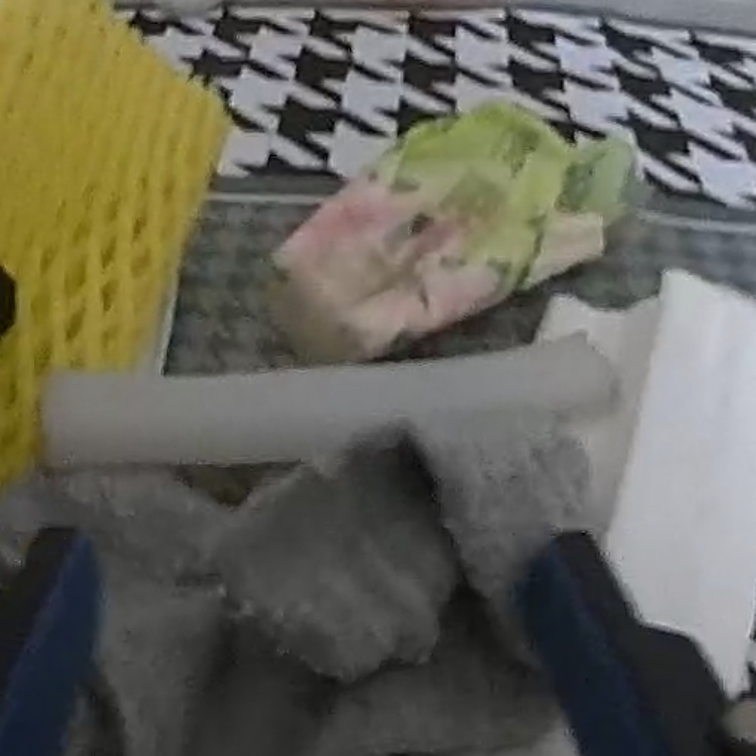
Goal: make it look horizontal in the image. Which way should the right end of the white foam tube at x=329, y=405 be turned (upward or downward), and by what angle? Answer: Turn it downward by 7°.
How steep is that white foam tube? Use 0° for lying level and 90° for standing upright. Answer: 6°.
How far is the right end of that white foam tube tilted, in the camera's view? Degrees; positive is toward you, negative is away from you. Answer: -13
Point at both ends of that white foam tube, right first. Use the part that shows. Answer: x=616, y=367 and x=41, y=437
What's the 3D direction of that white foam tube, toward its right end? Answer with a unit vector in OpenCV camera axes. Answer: x=0.96, y=-0.11, z=0.25
